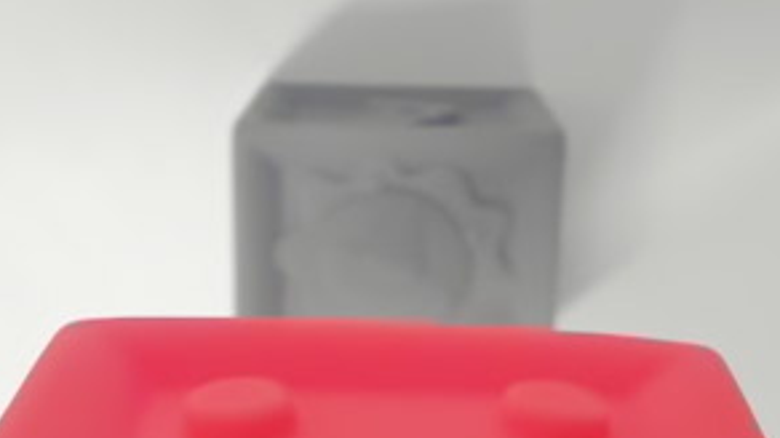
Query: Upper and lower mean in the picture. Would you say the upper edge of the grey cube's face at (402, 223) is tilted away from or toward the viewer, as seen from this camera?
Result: toward
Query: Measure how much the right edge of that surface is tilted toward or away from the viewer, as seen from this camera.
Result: 0 deg
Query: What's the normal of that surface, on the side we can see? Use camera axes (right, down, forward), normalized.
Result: [-0.02, 0.23, -0.97]
